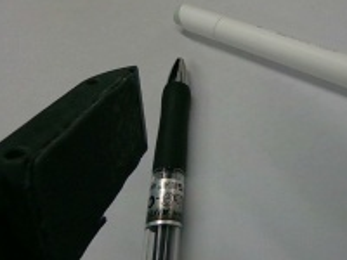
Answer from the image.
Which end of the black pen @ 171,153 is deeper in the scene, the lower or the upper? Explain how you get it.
Ends: upper 181,59; lower 161,259
Axis, lower to upper (right, down, forward): x=0.06, y=-0.87, z=0.48
Result: Upper.
